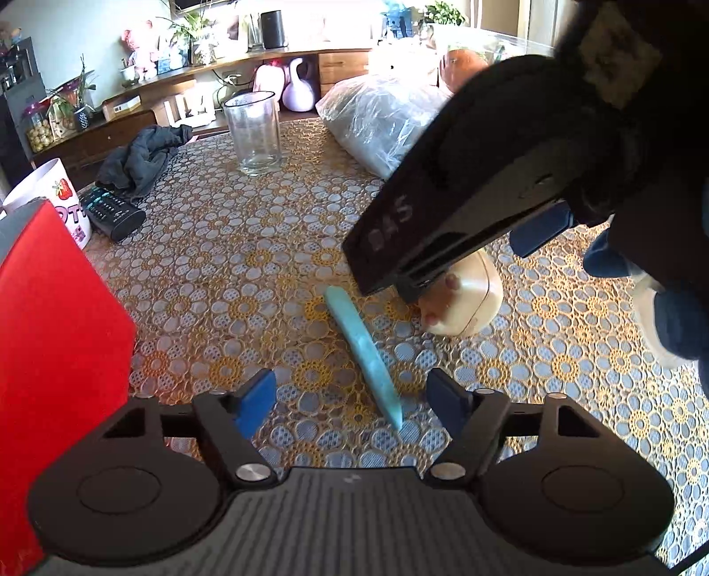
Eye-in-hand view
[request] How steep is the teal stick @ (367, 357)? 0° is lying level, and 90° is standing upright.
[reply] 0°
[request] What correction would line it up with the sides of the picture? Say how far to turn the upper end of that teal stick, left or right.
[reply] Turn it 27° right
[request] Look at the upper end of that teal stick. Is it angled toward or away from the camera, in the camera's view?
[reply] Away from the camera
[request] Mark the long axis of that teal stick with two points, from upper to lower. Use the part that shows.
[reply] (331, 285) and (403, 429)
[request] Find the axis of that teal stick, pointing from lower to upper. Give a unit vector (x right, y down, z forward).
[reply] [-0.38, -0.68, 0.62]
